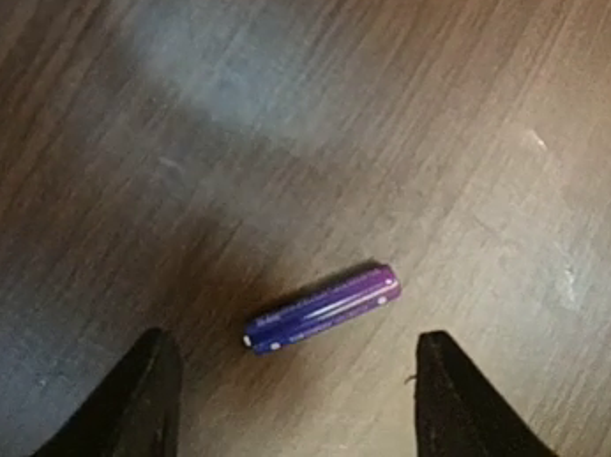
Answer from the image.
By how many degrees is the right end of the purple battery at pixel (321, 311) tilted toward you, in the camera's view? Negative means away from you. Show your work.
Ends: right (396, 276); left (244, 342)
Axis, left to right (right, down, forward): (0.92, -0.39, 0.09)
Result: -3

